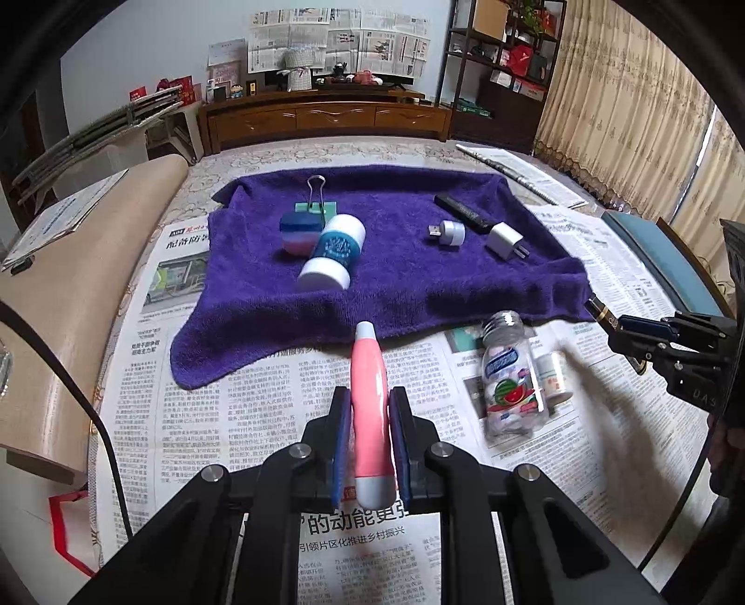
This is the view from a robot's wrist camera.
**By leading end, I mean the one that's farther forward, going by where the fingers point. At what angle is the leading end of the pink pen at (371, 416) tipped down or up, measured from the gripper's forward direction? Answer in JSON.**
{"direction": "up", "degrees": 38}

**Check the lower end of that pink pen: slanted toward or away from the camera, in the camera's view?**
toward

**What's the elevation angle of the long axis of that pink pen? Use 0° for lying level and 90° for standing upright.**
0 degrees

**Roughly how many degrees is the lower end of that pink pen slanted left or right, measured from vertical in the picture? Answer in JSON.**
{"direction": "right", "degrees": 4}

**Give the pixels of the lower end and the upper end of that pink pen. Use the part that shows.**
(378, 510) and (364, 321)

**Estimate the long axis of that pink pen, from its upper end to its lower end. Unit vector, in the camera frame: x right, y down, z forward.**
x=0.07, y=0.75, z=-0.65

